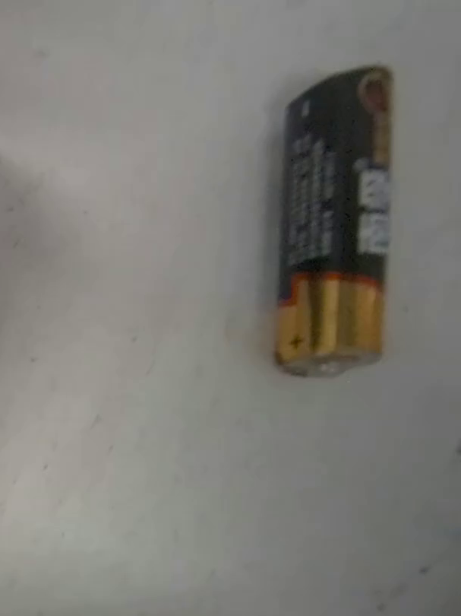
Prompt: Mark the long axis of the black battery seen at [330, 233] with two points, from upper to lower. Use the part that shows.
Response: [335, 73] and [326, 375]

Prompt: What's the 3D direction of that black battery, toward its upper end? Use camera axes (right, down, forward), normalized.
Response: [-0.05, -0.93, 0.37]

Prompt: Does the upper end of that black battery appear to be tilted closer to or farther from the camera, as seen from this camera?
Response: Farther

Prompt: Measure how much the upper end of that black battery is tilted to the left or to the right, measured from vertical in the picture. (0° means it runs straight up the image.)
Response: 2° right

